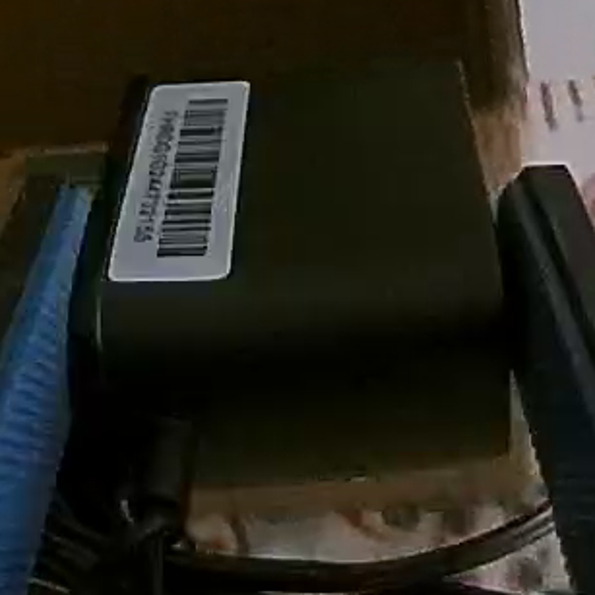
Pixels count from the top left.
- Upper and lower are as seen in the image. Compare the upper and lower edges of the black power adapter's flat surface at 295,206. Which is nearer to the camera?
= lower
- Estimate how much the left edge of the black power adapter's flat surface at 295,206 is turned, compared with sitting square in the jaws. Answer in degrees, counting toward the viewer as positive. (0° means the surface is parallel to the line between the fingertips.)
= -3
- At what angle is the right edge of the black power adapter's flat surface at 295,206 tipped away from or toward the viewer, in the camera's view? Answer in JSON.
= {"direction": "toward", "degrees": 3}
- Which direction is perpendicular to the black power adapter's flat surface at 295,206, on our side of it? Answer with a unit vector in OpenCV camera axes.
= (-0.04, -0.68, -0.73)
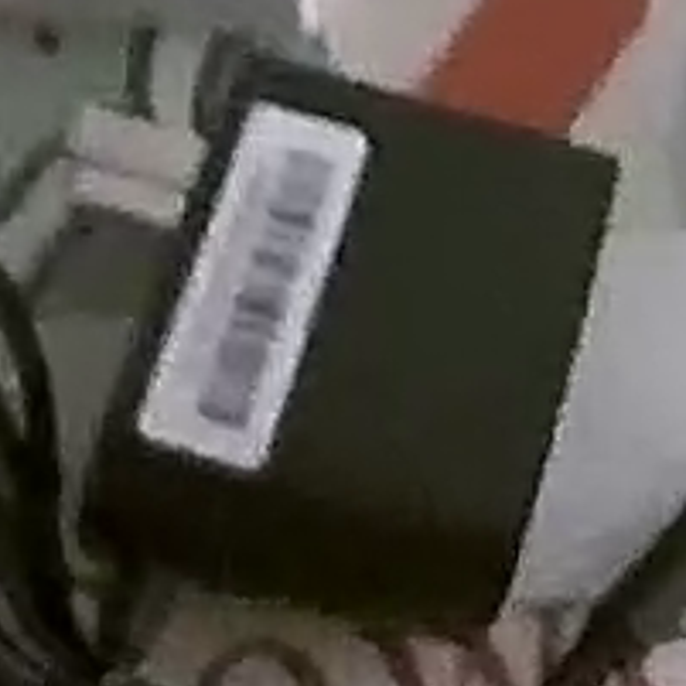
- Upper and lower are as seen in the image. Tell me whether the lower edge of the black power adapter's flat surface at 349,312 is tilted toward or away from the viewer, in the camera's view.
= toward
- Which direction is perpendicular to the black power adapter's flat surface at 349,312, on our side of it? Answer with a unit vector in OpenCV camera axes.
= (0.11, -0.35, -0.93)
